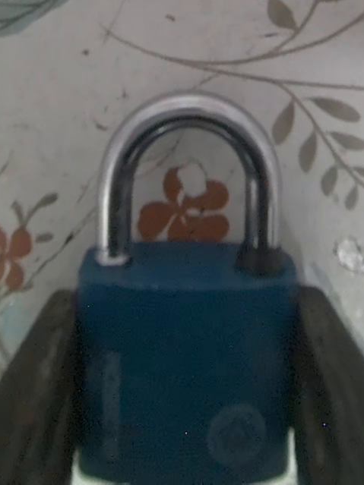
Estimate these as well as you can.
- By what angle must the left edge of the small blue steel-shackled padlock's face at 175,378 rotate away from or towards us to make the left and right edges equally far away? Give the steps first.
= Normal (right, down, forward): x=-0.01, y=0.43, z=-0.90
Result: turn it towards us by 2 degrees
